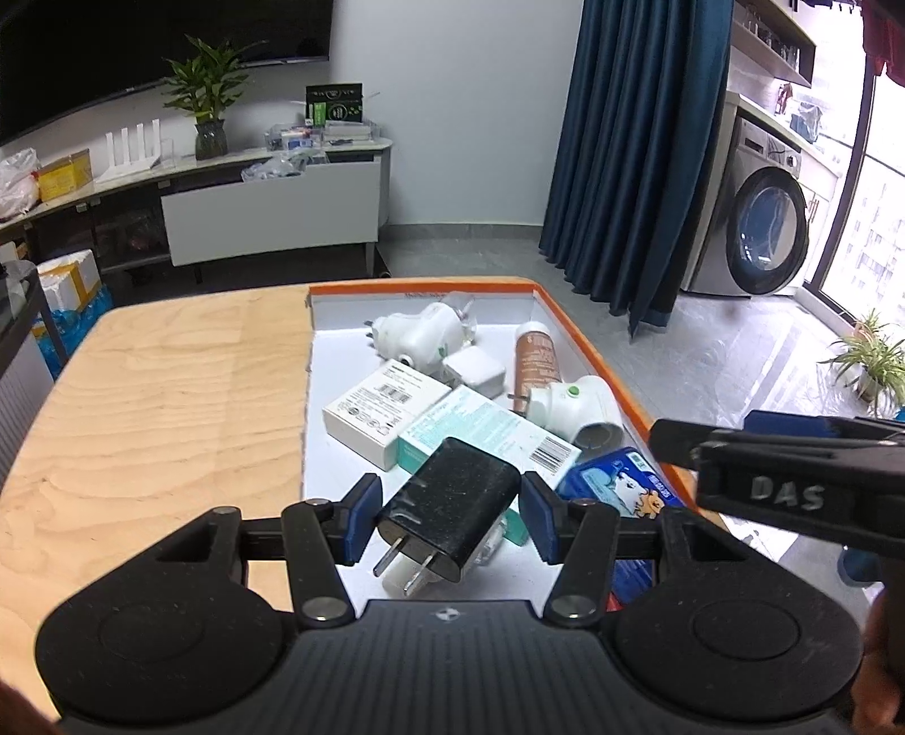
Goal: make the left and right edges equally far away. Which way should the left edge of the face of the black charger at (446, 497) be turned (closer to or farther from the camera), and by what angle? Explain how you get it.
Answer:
Normal (right, down, forward): (0.03, -0.80, -0.60)
Result: turn it farther from the camera by 2 deg
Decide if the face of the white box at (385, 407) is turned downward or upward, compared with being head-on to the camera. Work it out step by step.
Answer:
Normal (right, down, forward): (0.06, -0.80, -0.60)
Result: up
